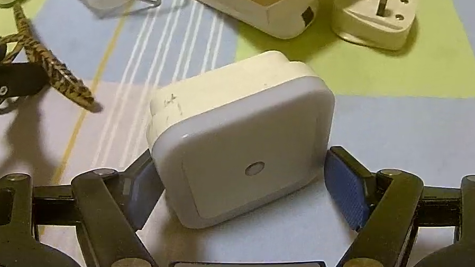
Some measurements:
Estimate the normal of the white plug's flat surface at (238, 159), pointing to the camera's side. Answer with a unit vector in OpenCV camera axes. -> [0.37, 0.67, -0.65]
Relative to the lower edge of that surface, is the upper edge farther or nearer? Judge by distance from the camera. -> nearer
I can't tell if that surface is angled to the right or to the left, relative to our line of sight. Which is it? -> right
